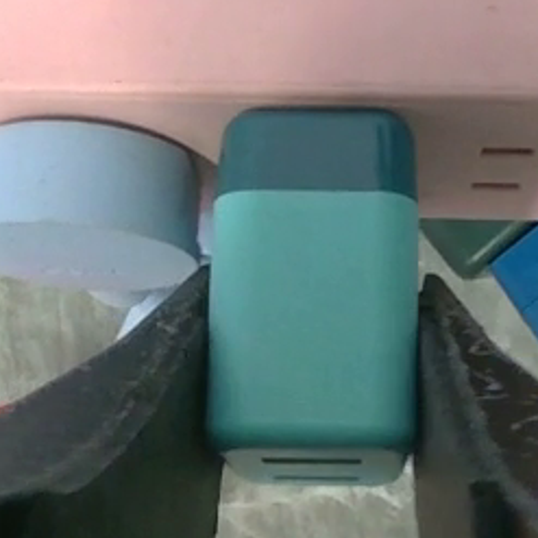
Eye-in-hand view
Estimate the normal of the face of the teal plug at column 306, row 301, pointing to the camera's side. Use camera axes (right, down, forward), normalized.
[-0.15, -0.28, -0.95]
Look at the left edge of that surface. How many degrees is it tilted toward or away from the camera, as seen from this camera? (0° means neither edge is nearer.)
7° away from the camera
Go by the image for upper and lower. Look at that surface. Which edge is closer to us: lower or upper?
the lower edge
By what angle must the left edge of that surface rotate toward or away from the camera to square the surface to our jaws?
turn it 3° toward the camera
